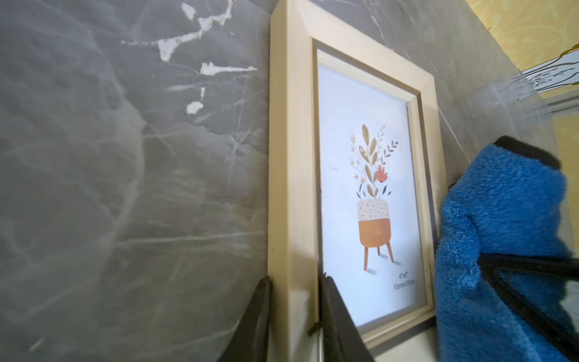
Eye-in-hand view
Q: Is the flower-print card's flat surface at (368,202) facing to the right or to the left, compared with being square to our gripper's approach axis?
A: right
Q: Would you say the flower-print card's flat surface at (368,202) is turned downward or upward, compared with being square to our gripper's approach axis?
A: up
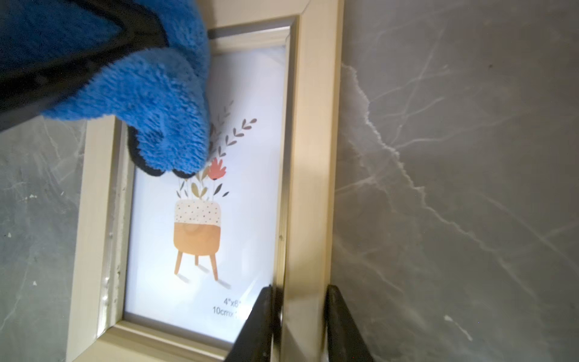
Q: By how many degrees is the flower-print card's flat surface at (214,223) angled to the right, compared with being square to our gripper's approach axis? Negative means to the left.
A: -17
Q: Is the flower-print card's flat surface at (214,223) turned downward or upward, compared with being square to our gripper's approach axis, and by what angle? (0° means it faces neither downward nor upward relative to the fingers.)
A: 28° up
